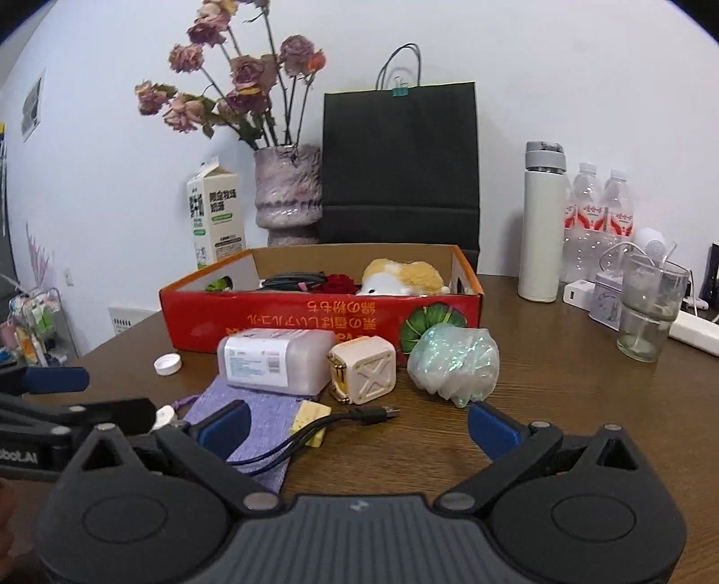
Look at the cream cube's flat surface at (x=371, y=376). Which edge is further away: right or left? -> Right
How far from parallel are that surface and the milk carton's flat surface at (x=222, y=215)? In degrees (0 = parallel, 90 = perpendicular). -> 21°
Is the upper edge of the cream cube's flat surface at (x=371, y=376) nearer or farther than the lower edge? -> Nearer
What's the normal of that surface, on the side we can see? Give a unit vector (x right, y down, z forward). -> [0.50, 0.20, -0.84]
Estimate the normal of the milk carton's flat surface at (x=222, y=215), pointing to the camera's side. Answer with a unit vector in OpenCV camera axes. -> [0.77, 0.16, -0.62]
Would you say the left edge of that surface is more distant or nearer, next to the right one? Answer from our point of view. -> Nearer
